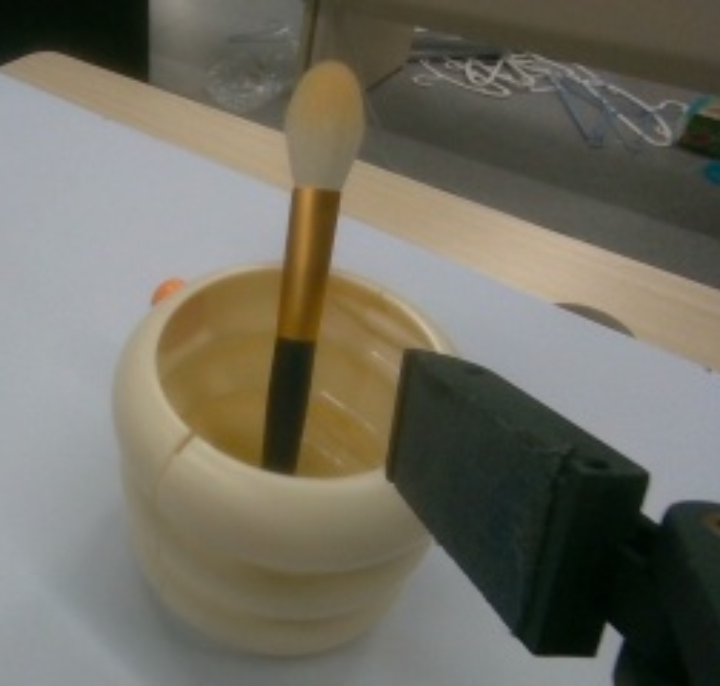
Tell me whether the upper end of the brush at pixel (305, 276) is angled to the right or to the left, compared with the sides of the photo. right
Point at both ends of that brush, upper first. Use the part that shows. (334, 64) and (276, 471)
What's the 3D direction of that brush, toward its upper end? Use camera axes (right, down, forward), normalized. [0.15, -0.97, -0.19]
